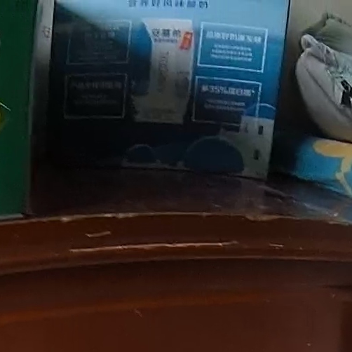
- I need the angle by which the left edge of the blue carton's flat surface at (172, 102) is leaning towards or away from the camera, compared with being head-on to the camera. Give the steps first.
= Normal (right, down, forward): (-0.10, 0.11, -0.99)
Result: 6 deg away.
